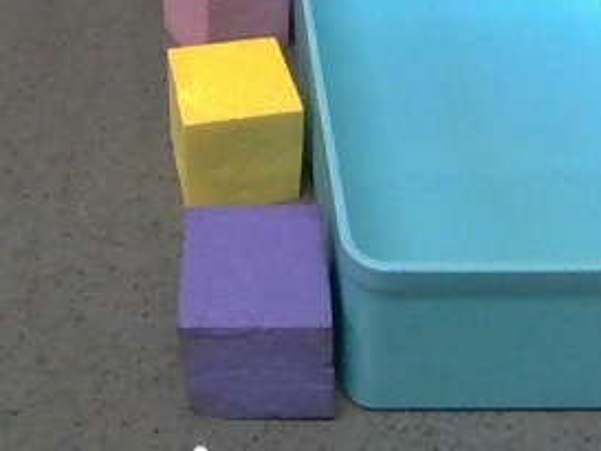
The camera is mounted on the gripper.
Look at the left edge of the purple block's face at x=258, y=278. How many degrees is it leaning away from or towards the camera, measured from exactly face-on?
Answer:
Away by 2°.
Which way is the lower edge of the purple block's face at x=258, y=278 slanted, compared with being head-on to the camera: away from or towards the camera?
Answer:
Towards.
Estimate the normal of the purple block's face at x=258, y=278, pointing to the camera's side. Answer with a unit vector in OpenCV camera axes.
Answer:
[0.00, -0.67, -0.74]
